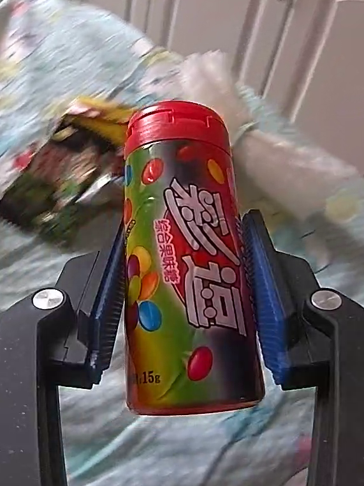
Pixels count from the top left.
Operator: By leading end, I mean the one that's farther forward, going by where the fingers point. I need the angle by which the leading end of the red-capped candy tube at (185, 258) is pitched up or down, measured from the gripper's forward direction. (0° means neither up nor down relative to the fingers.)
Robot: up by 42°
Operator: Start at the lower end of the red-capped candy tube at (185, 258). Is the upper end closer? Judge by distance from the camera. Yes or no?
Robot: no
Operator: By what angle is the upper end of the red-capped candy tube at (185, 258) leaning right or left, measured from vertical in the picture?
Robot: left by 3°
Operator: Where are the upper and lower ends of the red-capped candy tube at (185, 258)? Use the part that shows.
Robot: (176, 100) and (195, 415)
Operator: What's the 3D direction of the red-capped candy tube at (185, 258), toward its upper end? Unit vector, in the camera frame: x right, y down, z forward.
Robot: x=-0.05, y=-0.96, z=0.29
